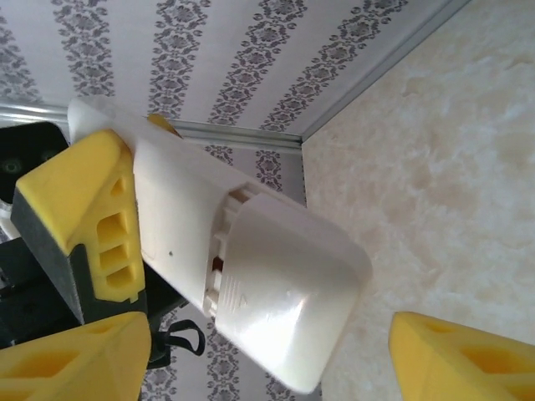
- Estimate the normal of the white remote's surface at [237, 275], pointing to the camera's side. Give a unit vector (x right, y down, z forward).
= x=-0.58, y=0.30, z=-0.76
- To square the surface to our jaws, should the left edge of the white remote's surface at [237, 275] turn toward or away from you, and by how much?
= Turn it 36 degrees toward me.
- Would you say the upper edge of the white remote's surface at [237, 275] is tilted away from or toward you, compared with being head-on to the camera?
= Toward me.
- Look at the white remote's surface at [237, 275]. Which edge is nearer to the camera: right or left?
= The right edge.
